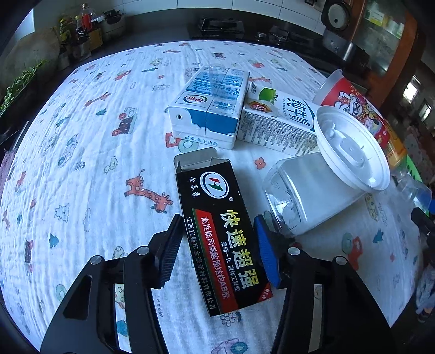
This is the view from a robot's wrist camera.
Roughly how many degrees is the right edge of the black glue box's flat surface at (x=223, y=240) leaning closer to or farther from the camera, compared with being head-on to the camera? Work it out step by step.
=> Normal (right, down, forward): [0.06, -0.49, -0.87]
Result: farther by 5°
